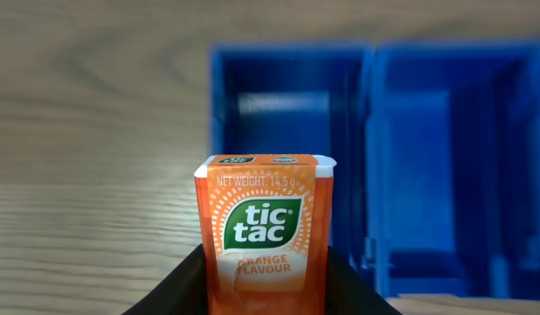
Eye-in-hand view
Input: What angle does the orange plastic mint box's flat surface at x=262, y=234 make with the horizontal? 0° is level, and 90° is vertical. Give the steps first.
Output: Normal (right, down, forward): x=0.05, y=0.16, z=-0.99
Up: x=0.01, y=-0.09, z=-1.00
Result: 14°.
